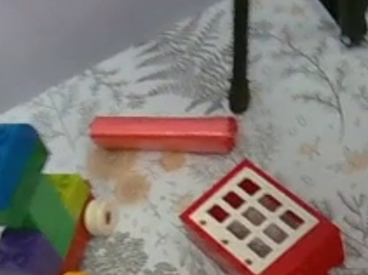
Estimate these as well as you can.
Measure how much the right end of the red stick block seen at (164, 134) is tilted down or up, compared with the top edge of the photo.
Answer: 0 degrees
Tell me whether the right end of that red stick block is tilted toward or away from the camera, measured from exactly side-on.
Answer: toward
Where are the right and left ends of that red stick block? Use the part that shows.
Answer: (236, 134) and (91, 134)
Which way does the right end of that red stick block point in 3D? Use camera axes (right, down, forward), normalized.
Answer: (0.92, 0.01, -0.38)
